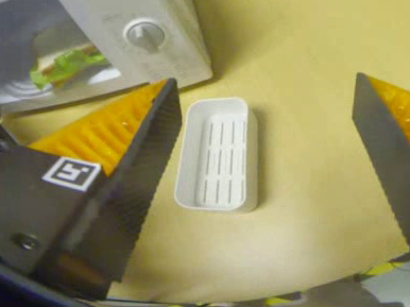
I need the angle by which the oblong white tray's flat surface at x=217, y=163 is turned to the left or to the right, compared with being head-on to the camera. Left by 19 degrees
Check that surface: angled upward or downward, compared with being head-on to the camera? Up
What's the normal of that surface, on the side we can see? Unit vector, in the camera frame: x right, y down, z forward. (-0.35, -0.25, -0.90)
